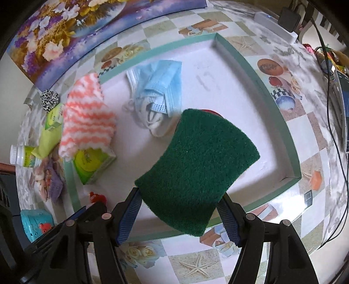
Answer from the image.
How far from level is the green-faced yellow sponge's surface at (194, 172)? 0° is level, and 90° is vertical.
7 degrees

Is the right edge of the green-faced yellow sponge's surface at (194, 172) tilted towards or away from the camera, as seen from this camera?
towards

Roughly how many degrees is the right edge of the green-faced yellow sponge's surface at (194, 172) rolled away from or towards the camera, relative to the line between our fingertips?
towards by 17 degrees

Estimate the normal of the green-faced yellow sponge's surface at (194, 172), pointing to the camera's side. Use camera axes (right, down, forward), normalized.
x=-0.31, y=-0.22, z=-0.92

